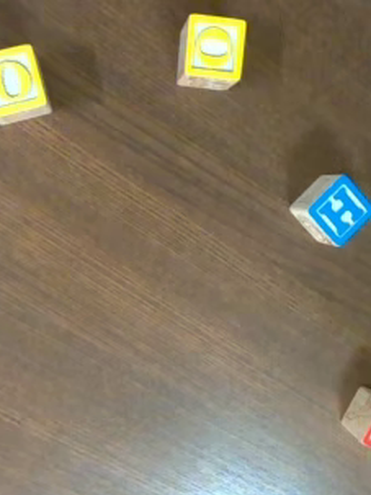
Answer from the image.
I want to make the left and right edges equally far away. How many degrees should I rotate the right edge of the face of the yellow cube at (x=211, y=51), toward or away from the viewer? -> turn it 10° toward the viewer
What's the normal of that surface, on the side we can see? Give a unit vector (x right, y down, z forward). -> [0.13, 0.17, -0.98]
